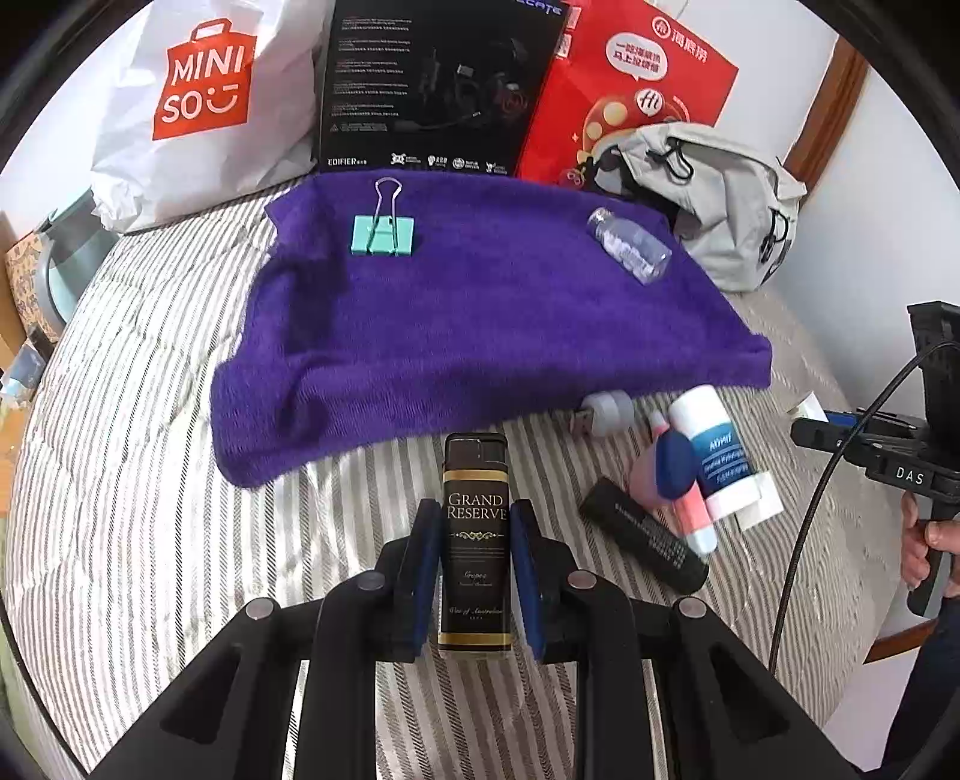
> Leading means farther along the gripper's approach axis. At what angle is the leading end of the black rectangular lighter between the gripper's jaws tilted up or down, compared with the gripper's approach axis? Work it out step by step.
Ends: upper 478,432; lower 472,652
Axis, lower to upper (right, down, forward): [0.02, -0.85, 0.52]
Fingers: [-0.03, -0.20, 0.98]
Result: Up by 47 deg
